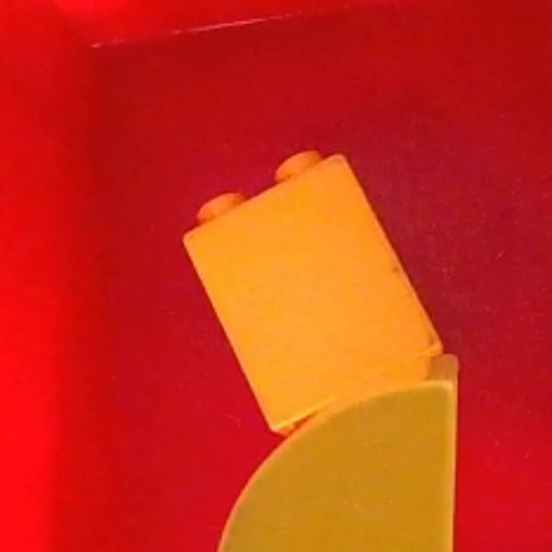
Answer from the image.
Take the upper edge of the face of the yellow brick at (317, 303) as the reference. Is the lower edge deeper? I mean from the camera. No.
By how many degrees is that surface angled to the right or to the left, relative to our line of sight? 8° to the left.
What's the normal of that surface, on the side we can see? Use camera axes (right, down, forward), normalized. [-0.18, -0.22, -0.96]
